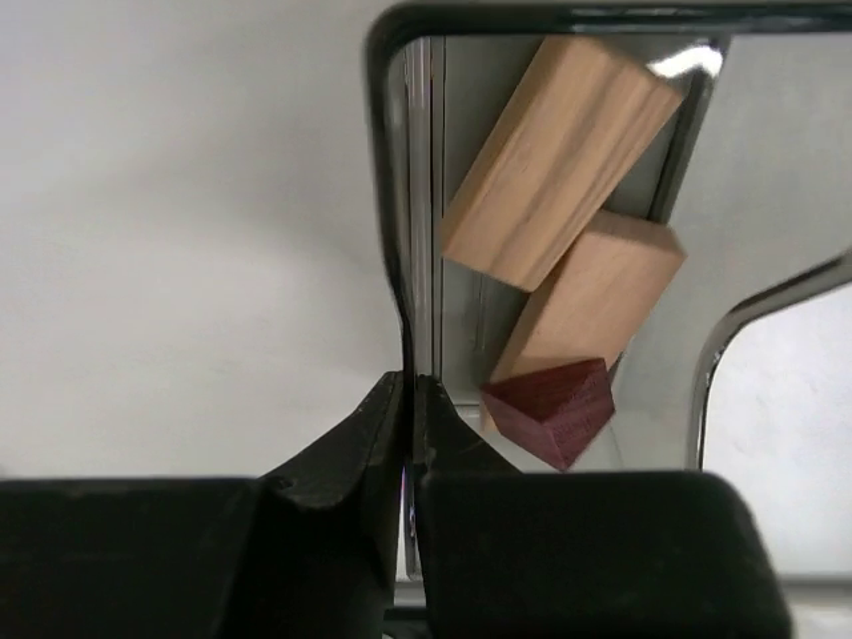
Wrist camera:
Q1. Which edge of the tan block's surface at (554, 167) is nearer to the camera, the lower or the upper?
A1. upper

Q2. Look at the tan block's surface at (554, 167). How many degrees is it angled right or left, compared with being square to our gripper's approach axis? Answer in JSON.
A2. {"direction": "left", "degrees": 7}

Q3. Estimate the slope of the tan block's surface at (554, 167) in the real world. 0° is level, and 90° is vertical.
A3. 3°

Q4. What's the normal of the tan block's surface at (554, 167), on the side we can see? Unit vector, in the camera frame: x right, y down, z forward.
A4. (-0.12, 0.63, -0.77)

